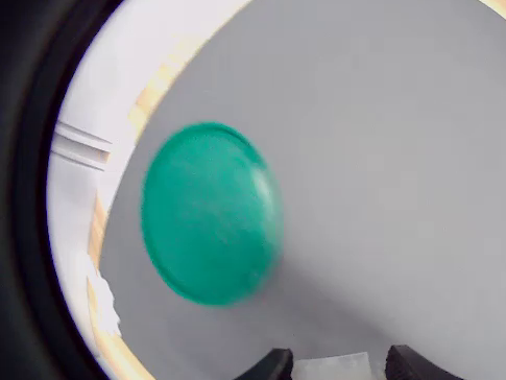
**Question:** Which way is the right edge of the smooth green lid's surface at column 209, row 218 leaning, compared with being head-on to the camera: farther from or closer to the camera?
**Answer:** Closer to the camera.

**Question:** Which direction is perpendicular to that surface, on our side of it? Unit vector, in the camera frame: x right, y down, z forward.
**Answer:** (-0.32, -0.12, -0.94)

